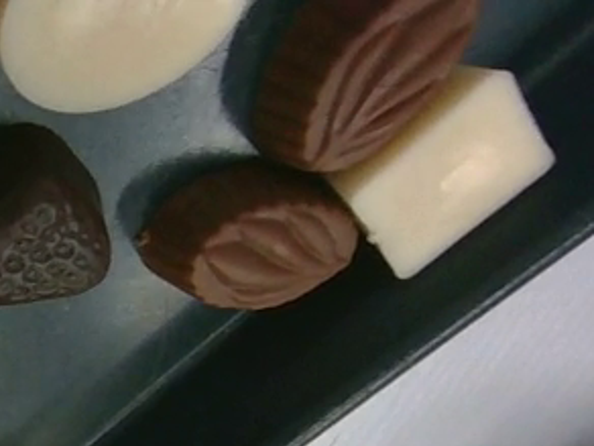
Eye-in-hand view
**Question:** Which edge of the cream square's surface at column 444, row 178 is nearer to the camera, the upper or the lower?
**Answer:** upper

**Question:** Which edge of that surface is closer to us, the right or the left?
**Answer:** left

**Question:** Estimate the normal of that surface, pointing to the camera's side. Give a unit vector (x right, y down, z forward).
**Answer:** (0.54, 0.46, -0.71)

